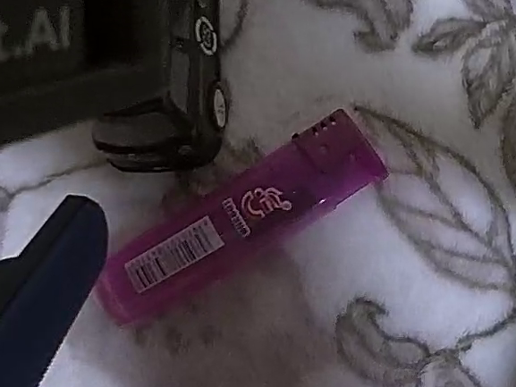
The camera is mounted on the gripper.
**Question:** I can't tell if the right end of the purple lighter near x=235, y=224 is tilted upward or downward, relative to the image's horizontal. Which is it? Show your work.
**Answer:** Ends: right x=365, y=136; left x=103, y=306
Result: up

